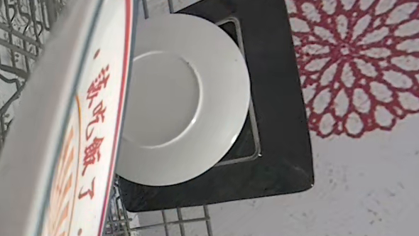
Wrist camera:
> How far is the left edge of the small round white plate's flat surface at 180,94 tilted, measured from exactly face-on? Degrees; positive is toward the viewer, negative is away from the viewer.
-5
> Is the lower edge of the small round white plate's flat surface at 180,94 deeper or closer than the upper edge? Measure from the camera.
Closer.
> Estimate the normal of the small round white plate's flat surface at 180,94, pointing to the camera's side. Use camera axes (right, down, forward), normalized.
(-0.03, -0.16, -0.99)
